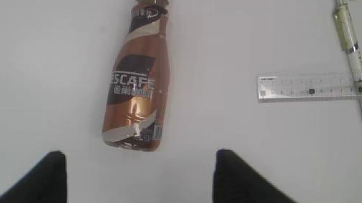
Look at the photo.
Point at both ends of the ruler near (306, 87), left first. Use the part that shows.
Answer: (257, 89) and (361, 86)
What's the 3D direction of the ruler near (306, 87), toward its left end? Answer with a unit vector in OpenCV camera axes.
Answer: [-0.99, 0.04, -0.12]
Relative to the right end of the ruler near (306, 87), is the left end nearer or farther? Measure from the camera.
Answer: nearer
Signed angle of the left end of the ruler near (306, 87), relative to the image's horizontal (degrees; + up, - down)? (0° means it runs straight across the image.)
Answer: -2
